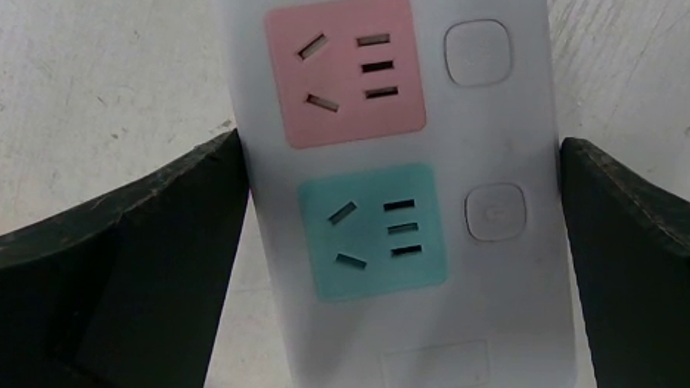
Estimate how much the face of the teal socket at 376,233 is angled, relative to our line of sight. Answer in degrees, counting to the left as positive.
0

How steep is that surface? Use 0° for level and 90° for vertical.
5 degrees

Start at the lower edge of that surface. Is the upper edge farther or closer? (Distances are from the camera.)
Closer

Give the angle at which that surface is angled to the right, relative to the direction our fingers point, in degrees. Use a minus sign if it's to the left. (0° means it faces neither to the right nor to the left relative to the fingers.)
6

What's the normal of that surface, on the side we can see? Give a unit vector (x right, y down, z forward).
(-0.06, 0.38, -0.92)

